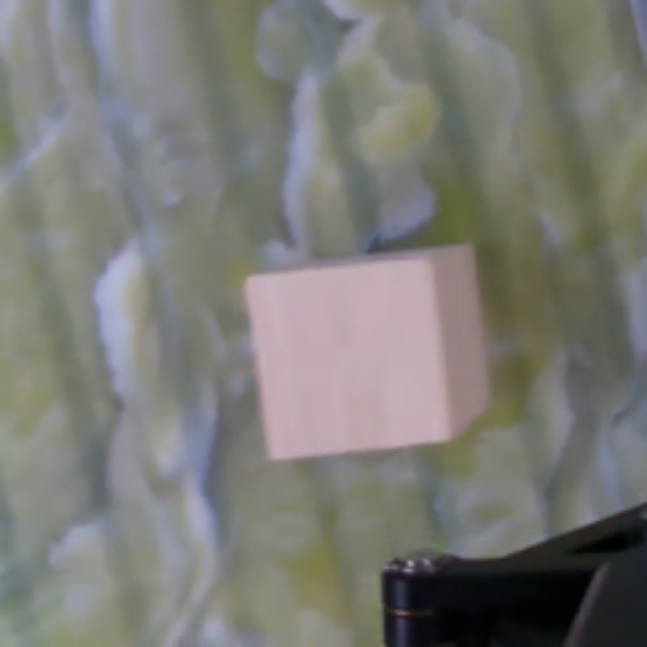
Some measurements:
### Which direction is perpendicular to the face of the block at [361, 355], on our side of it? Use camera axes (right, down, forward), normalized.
x=-0.35, y=0.12, z=-0.93

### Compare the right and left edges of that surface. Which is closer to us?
Right.

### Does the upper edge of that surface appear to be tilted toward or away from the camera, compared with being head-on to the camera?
Toward.

